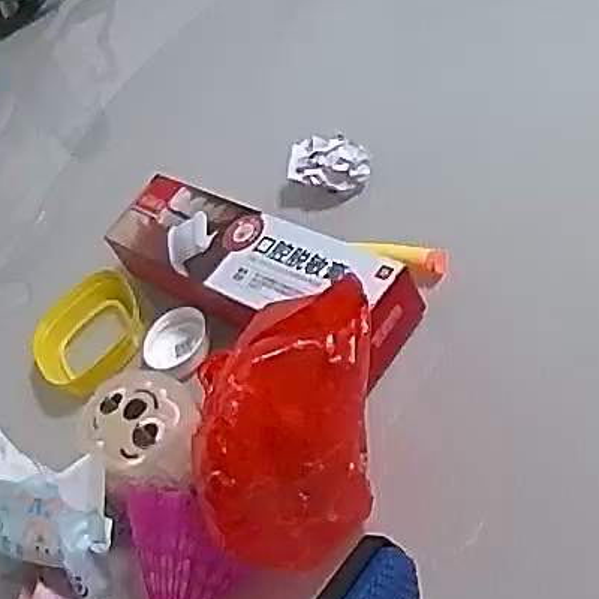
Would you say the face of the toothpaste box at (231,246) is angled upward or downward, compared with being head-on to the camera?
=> Upward.
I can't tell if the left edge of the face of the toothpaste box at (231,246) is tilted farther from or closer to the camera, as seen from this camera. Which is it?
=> Farther from the camera.
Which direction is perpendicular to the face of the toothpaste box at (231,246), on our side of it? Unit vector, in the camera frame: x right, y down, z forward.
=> [-0.42, -0.60, -0.68]
